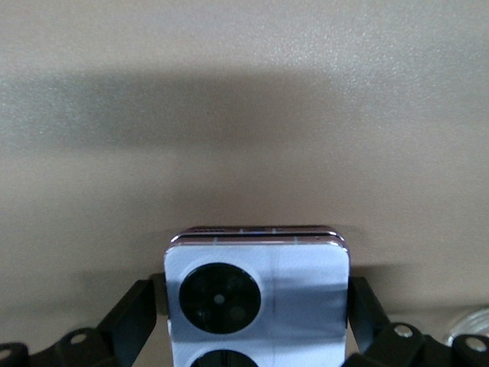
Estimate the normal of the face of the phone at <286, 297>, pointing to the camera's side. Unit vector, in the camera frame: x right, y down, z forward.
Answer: [-0.03, 0.27, -0.96]
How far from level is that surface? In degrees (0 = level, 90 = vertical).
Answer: 3°
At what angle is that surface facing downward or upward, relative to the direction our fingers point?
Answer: Down by 6°
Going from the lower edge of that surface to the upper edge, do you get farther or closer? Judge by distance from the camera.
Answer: Closer
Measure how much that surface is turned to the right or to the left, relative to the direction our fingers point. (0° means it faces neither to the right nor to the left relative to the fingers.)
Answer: Right by 3°
